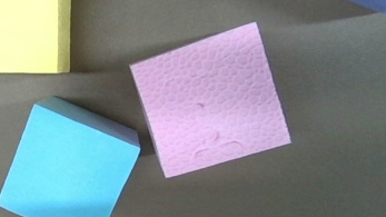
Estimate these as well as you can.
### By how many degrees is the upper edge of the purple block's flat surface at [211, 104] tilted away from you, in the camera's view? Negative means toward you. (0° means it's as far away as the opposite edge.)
-4

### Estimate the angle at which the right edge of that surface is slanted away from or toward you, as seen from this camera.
11 deg away.

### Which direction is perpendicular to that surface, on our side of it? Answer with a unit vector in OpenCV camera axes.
x=0.15, y=0.07, z=-0.99

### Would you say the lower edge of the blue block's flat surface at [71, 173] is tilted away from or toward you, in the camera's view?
Away.

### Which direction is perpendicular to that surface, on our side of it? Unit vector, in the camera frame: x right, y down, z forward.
x=0.18, y=0.09, z=-0.98

